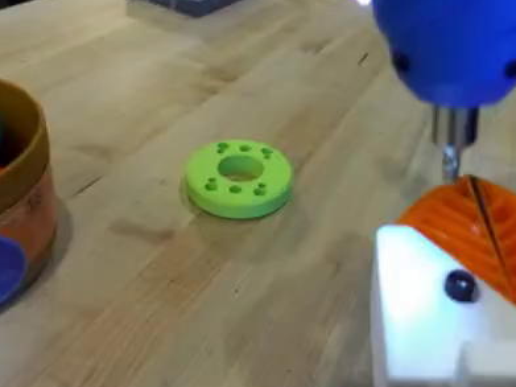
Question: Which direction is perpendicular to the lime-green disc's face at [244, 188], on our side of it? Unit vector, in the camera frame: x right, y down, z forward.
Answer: (0.05, -0.75, -0.66)

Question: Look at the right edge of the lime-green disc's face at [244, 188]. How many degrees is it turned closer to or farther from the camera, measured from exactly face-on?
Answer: 3 degrees farther

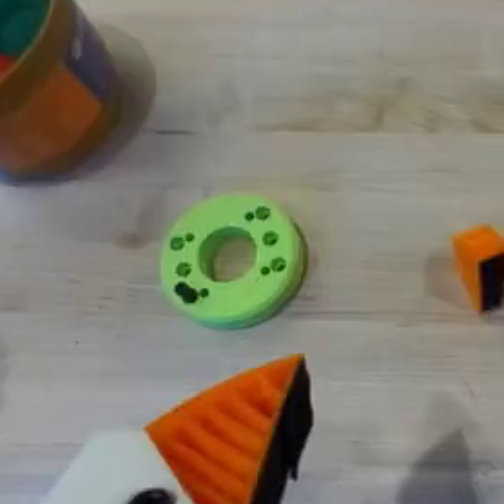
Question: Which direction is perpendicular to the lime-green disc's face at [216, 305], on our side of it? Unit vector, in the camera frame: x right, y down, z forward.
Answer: (-0.32, -0.36, -0.88)

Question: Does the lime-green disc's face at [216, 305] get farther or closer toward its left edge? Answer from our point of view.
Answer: farther

